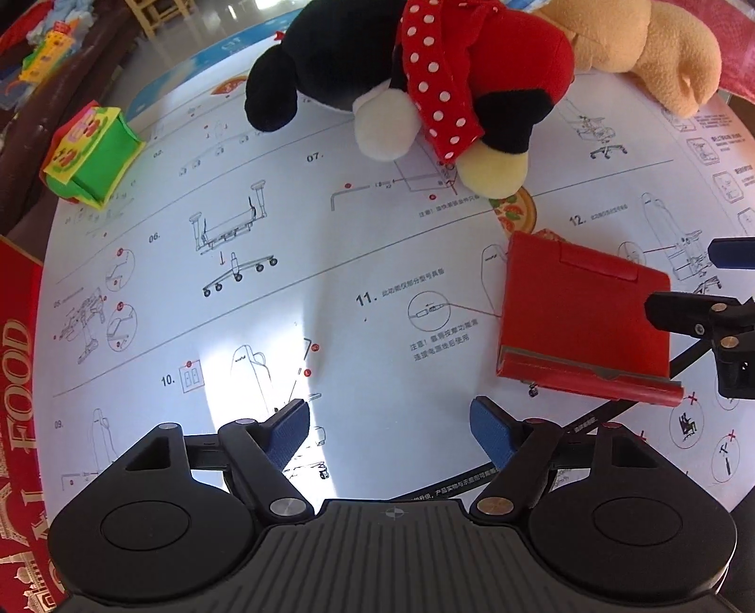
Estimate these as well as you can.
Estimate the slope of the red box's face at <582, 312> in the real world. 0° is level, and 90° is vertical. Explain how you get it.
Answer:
Normal (right, down, forward): (-0.11, -0.35, -0.93)
Up: (-0.13, -0.30, -0.94)
Result: 3 deg.
